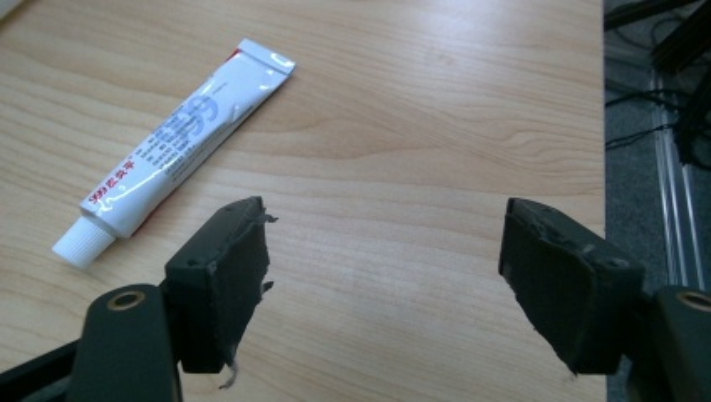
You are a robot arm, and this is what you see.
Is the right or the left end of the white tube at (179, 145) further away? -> right
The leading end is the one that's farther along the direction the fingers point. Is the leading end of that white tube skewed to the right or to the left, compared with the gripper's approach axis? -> right
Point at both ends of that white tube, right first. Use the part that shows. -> (280, 48) and (62, 257)
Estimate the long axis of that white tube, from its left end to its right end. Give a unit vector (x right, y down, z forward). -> [0.49, -0.75, 0.45]
